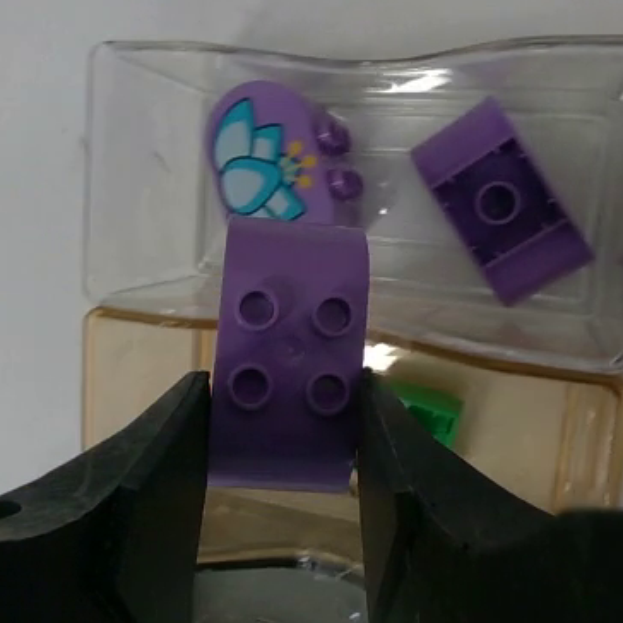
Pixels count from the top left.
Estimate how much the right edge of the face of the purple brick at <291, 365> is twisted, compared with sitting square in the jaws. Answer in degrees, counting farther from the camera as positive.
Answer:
4
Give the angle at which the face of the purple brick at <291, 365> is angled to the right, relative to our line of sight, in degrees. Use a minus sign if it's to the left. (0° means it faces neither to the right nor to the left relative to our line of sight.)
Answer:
2
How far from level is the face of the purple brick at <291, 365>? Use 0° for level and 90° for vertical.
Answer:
25°
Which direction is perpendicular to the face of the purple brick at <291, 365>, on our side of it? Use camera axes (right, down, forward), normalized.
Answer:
(0.07, -0.07, -1.00)
